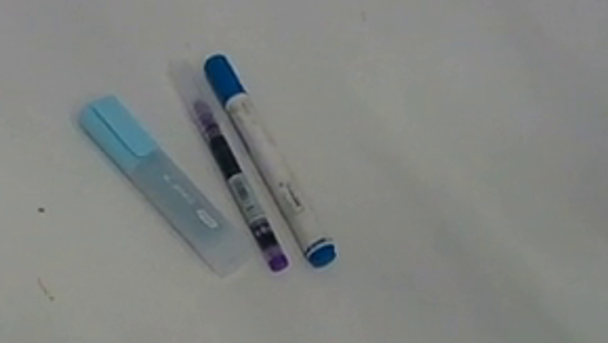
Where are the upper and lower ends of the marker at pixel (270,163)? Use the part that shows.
(211,56) and (326,265)
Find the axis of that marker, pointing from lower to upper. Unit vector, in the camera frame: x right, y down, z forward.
(-0.44, -0.77, 0.46)
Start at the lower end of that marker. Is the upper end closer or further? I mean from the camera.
Further.
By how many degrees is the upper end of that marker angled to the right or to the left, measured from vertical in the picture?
29° left.
